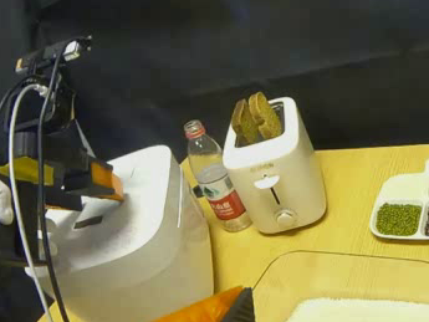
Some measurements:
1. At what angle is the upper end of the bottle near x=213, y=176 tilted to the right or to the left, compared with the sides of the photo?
Left by 23 deg.
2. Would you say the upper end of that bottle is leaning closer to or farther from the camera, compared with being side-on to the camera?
Closer.
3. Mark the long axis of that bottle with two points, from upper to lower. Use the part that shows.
x=191, y=121 and x=237, y=231
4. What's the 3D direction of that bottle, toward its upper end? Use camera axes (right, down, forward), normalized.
[-0.32, -0.89, -0.32]
